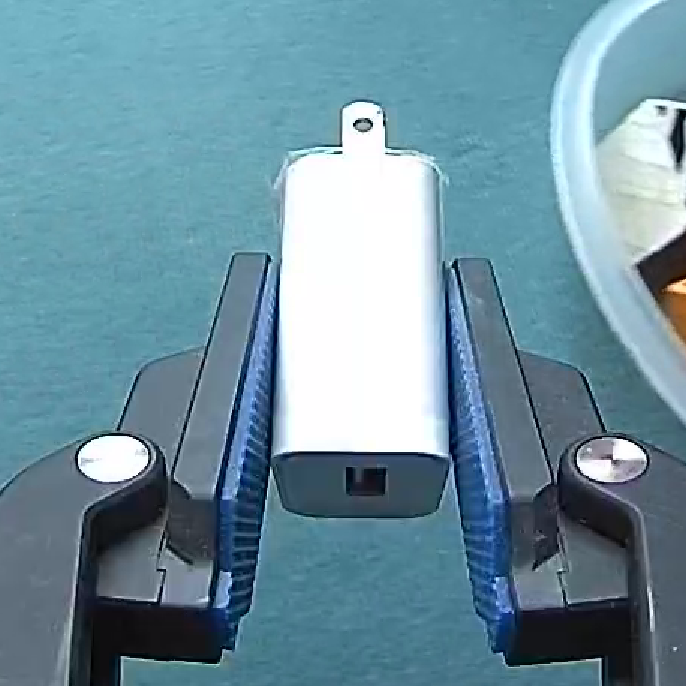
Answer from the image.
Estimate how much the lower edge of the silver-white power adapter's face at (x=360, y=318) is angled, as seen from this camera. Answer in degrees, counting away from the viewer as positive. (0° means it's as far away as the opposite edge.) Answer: -25
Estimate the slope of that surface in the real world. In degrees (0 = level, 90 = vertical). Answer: 7 degrees.
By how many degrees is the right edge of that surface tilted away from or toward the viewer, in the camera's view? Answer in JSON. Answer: {"direction": "away", "degrees": 8}
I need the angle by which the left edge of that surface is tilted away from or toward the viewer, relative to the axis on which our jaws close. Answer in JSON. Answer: {"direction": "toward", "degrees": 6}
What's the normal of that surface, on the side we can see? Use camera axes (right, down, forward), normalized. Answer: (0.11, -0.40, -0.91)
